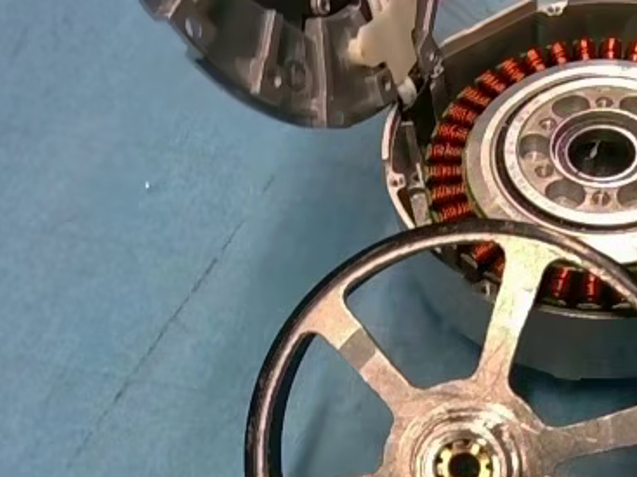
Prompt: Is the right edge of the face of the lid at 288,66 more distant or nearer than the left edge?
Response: More distant

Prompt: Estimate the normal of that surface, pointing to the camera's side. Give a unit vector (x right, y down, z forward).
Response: [0.62, 0.04, -0.78]

